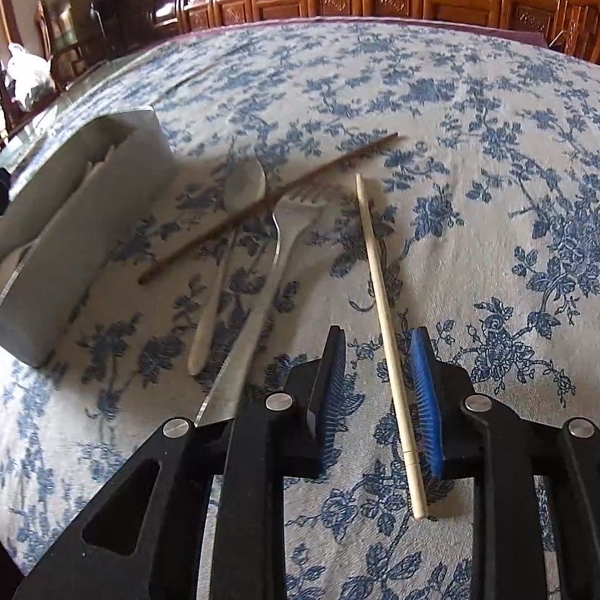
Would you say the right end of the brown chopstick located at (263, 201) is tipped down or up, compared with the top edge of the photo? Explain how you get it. Ends: right (397, 133); left (137, 281)
Result: Up.
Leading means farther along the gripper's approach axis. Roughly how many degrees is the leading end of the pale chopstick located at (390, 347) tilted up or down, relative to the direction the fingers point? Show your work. Ends: upper (358, 174); lower (422, 518)
Axis, lower to upper (right, down, forward): (-0.02, -0.85, 0.53)
Fingers: (0.21, -0.38, 0.90)
Result: 36 degrees up.
